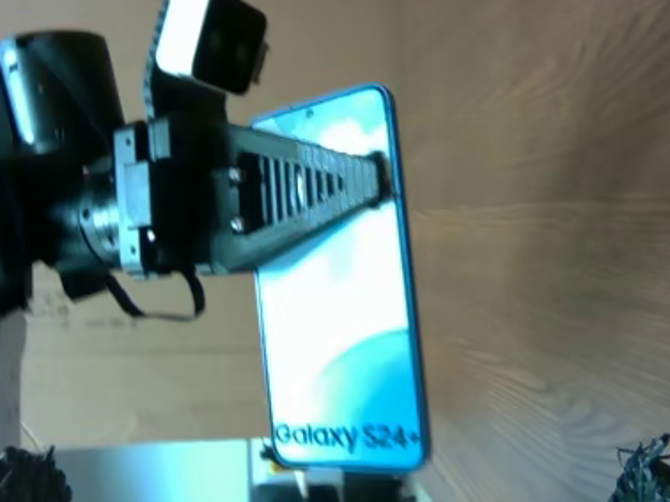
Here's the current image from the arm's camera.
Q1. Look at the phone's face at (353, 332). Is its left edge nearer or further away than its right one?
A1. Further away

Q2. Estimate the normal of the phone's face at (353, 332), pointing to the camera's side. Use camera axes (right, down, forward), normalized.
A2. (-0.51, -0.02, -0.86)

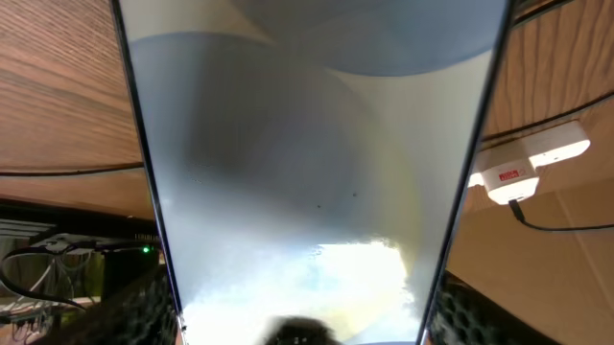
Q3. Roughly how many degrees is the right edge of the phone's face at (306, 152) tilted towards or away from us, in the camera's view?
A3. Towards by 2°

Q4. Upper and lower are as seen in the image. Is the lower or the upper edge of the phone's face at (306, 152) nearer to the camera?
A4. Upper

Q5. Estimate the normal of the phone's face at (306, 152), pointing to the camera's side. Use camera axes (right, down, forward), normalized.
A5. (-0.03, 0.44, -0.90)

